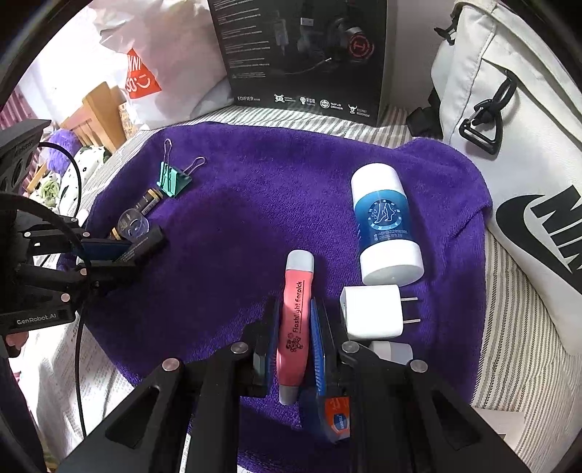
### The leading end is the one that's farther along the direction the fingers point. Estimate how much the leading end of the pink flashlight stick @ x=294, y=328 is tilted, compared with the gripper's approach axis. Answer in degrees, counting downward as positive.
-47

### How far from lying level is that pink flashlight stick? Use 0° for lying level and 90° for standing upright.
1°

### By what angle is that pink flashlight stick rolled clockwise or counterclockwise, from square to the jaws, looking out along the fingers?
CW by 7°

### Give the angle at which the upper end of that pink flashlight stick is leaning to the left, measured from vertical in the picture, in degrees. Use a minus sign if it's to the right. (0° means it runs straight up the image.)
-6

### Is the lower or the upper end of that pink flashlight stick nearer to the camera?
lower

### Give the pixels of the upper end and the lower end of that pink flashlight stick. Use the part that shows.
x=302, y=250 and x=286, y=405

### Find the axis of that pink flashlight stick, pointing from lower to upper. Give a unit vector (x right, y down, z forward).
[0.10, -0.86, 0.51]

